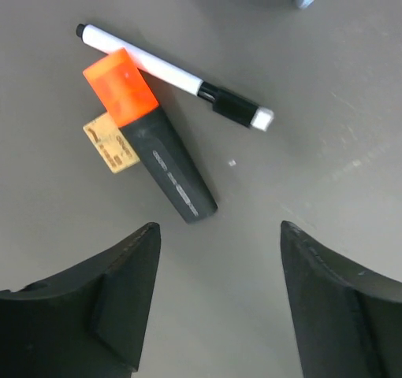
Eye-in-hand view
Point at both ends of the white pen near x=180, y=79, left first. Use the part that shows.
x=78, y=24 and x=269, y=126

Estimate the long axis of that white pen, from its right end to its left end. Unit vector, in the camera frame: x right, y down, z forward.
[-0.88, -0.47, 0.02]

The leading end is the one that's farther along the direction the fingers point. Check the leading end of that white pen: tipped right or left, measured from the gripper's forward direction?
left

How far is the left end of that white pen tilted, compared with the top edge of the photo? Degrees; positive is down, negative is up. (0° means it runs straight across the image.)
-28

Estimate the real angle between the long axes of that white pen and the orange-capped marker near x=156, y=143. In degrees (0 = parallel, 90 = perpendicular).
38 degrees

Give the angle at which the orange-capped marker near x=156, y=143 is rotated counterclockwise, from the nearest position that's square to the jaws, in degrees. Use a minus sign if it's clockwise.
28

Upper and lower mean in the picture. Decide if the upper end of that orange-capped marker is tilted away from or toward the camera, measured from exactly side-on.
toward

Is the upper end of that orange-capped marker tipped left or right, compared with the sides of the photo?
left

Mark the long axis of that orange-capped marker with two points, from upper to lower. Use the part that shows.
x=103, y=58 and x=204, y=219

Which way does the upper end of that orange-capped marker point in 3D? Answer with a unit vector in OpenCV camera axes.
[-0.48, -0.79, -0.38]

